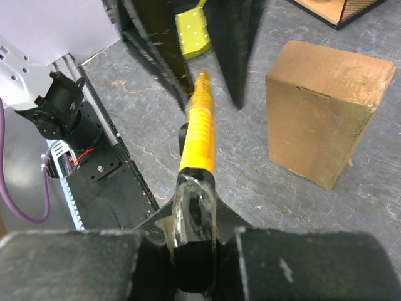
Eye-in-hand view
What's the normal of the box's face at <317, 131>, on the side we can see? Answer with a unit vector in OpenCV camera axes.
(-0.58, 0.77, -0.26)
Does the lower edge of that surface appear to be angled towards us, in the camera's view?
Nope.
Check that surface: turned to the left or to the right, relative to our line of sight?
Left.
